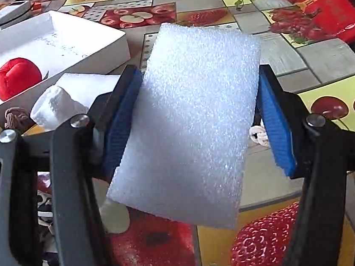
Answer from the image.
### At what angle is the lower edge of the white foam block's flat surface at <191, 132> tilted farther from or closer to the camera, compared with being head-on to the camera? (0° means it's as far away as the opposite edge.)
Closer to the camera by 8°

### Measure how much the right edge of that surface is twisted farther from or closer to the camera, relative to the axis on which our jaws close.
Closer to the camera by 4°

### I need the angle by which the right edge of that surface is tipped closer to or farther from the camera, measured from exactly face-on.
Closer to the camera by 6°

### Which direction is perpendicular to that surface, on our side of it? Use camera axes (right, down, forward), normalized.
(-0.14, -0.14, -0.98)

